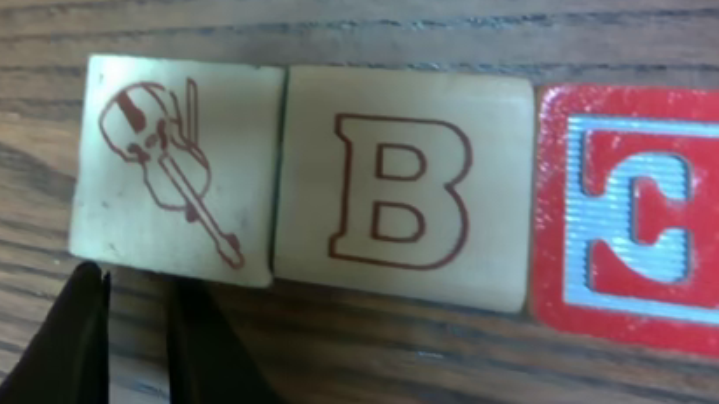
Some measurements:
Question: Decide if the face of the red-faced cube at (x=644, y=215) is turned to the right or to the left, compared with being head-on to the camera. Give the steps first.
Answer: Normal (right, down, forward): [0.08, 0.09, -0.99]
Result: Right

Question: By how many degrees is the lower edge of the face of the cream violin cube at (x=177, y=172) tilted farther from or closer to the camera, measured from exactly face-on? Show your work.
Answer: Normal (right, down, forward): [0.05, 0.10, -0.99]
Result: 3 degrees farther

